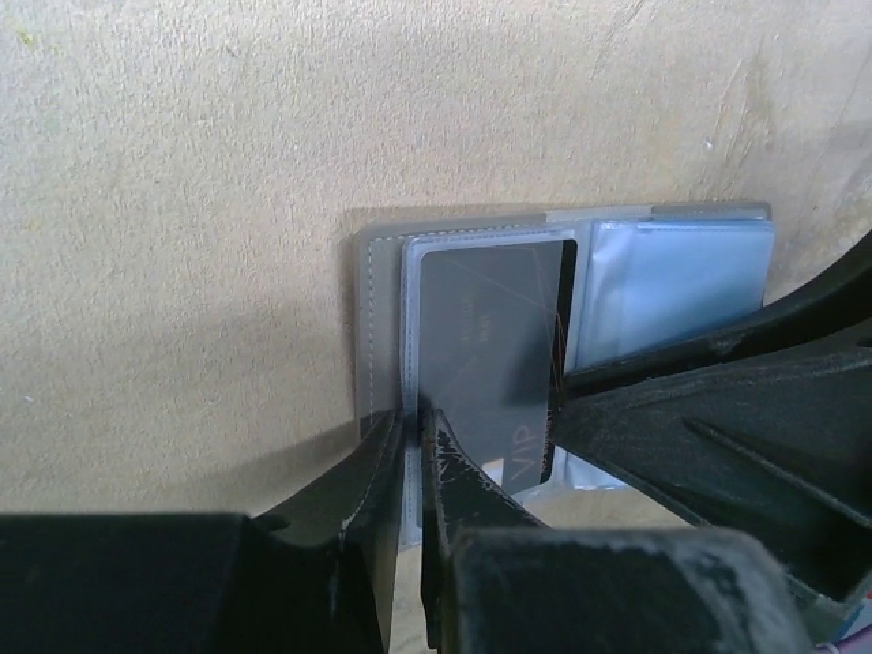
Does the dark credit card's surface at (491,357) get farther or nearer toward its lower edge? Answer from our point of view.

Farther

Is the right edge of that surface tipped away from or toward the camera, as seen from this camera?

Away

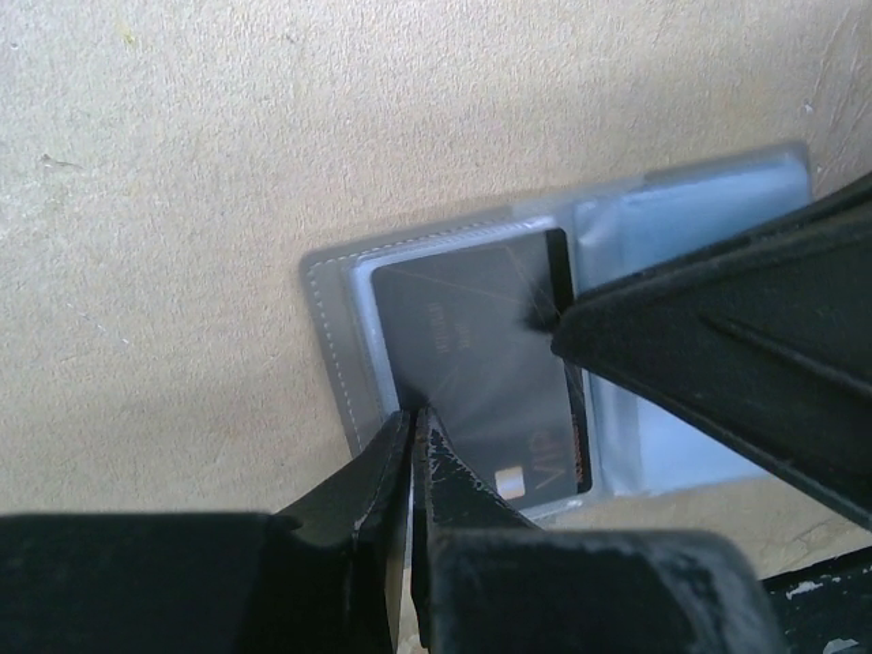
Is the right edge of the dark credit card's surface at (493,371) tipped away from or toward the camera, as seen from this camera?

Away

